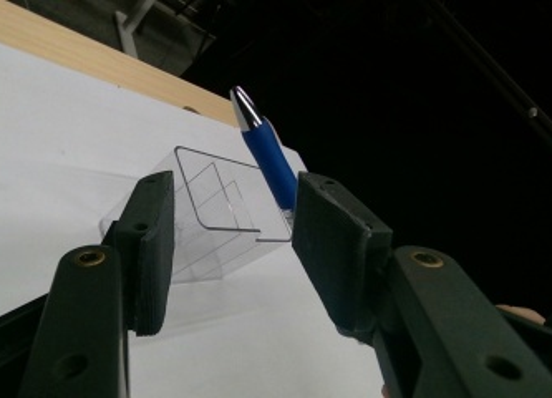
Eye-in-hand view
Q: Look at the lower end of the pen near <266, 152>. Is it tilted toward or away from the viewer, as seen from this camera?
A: away from the viewer
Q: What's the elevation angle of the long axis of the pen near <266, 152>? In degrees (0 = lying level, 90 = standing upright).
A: 18°
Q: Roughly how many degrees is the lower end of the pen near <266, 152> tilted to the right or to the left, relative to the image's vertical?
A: to the right by 25°
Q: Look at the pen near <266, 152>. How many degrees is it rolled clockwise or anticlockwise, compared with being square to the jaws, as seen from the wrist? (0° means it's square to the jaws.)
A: anticlockwise by 27°
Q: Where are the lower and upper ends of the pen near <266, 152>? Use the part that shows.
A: <296, 217> and <235, 86>
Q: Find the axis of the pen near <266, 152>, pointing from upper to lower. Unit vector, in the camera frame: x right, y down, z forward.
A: x=0.38, y=0.82, z=0.43
